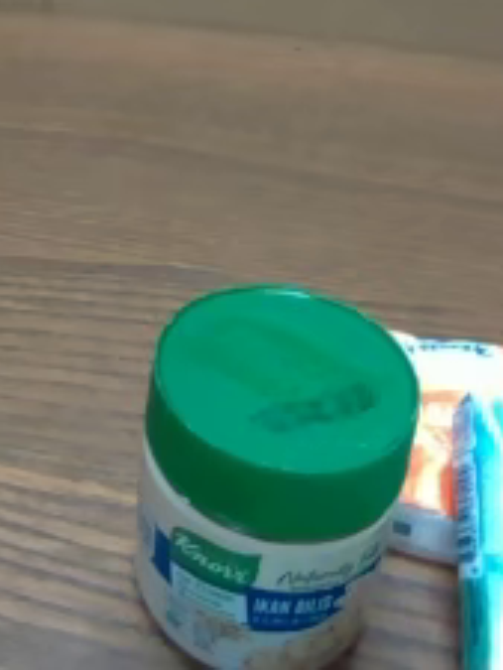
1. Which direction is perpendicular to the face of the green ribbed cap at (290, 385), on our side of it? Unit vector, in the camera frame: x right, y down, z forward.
[0.12, -0.70, -0.71]
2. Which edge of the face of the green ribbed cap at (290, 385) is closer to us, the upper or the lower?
Lower.
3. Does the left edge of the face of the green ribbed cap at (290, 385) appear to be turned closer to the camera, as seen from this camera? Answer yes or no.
Yes.
